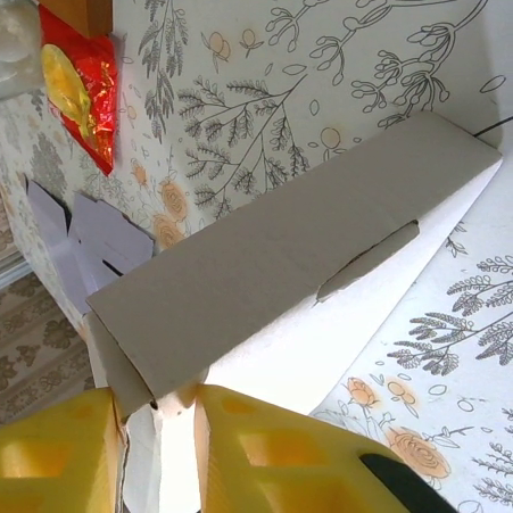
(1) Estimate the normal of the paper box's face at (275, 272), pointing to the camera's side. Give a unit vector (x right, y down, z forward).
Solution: (0.21, -0.58, -0.79)
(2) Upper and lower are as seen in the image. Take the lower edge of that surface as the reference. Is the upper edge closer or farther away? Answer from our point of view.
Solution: farther away
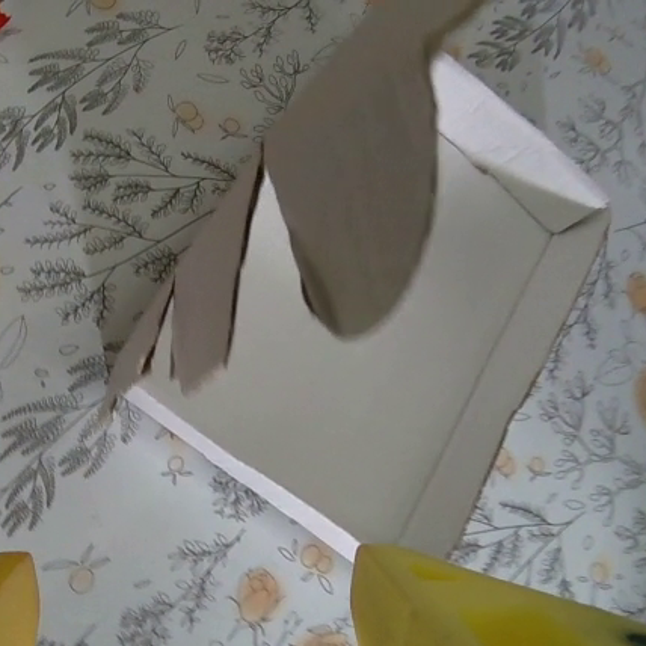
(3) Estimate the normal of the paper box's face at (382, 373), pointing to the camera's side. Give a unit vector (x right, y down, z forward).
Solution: (0.46, -0.24, -0.85)
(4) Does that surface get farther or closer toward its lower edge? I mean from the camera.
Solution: closer
